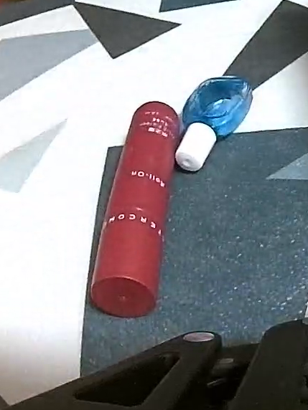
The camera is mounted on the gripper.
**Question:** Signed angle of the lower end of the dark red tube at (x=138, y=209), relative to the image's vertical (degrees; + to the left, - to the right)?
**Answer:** 11

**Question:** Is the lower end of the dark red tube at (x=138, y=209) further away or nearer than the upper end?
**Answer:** nearer

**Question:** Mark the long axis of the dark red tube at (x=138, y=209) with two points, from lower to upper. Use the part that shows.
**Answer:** (x=120, y=316) and (x=162, y=103)

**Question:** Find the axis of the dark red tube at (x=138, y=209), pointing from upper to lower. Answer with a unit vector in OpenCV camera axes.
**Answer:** (-0.13, 0.70, -0.70)

